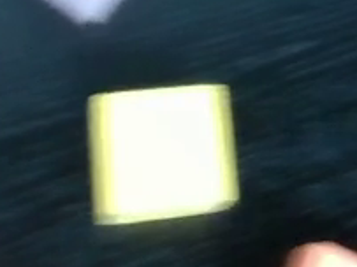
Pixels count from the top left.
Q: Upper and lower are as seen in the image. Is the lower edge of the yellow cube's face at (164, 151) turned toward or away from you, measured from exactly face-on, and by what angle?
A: toward by 4°
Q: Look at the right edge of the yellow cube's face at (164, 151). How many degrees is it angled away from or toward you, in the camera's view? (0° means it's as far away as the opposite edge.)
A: 0°
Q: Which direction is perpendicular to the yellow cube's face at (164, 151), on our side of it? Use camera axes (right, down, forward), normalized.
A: x=0.01, y=-0.09, z=-1.00
